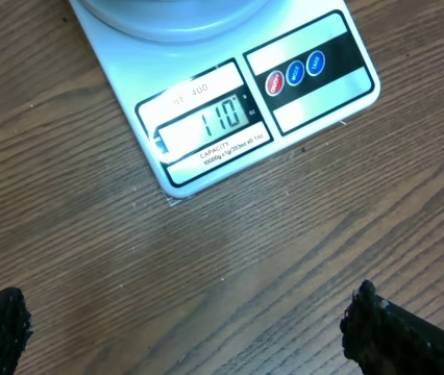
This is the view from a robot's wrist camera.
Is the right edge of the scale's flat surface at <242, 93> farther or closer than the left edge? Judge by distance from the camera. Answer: farther
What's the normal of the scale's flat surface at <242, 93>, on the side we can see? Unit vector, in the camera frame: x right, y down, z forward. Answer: x=0.13, y=0.00, z=-0.99
